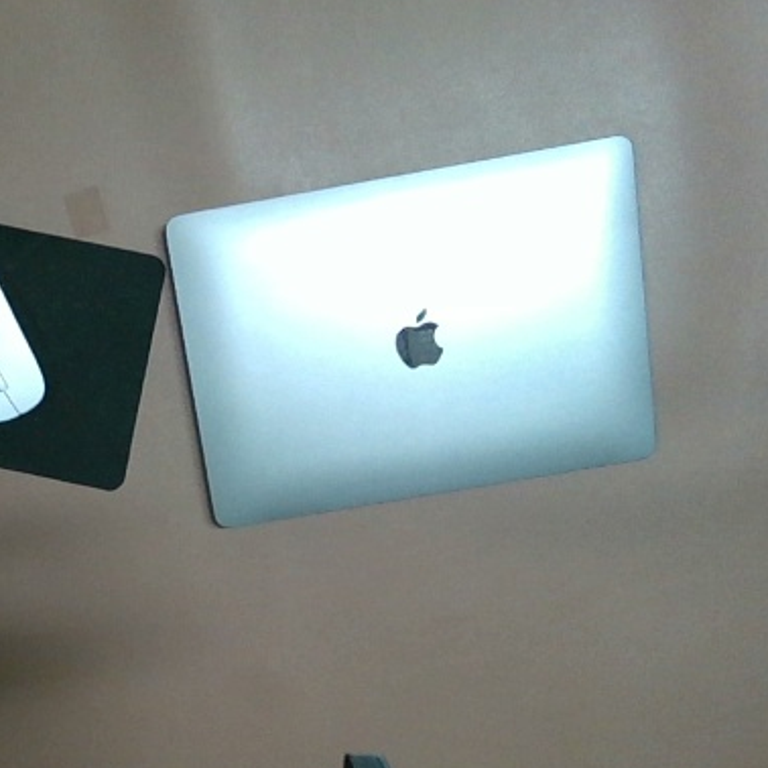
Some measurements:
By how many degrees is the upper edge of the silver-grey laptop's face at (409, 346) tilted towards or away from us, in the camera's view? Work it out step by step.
Normal (right, down, forward): x=0.24, y=0.05, z=-0.97
Result: 0°
